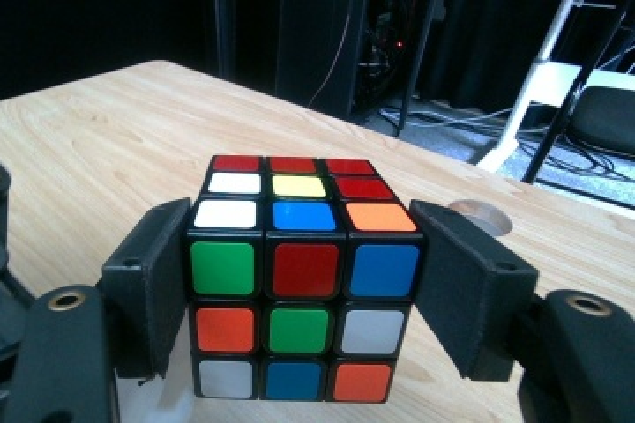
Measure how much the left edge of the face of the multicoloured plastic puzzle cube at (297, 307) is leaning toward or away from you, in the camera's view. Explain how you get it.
Normal (right, down, forward): x=0.14, y=0.48, z=-0.87
Result: 7 degrees toward.

